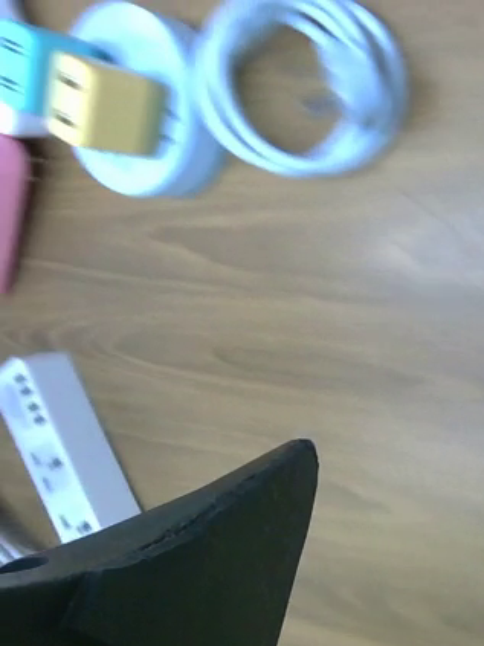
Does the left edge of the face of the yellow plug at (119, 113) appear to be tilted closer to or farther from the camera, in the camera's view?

closer to the camera

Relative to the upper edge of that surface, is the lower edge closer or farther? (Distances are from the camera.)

farther

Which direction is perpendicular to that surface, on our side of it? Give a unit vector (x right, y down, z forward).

[0.64, 0.40, -0.65]

